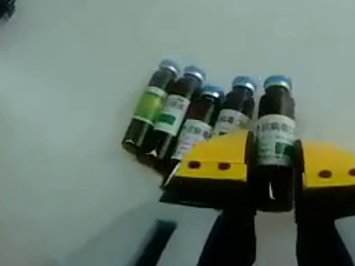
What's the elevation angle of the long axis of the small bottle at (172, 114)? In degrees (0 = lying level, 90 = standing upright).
0 degrees
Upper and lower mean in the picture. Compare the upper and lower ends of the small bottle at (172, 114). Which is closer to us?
lower
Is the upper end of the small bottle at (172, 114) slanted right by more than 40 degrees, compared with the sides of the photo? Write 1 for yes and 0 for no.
0
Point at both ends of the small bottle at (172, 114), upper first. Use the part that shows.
(195, 66) and (151, 162)
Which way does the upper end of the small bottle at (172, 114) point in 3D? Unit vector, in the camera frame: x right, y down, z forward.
(0.38, -0.86, 0.35)
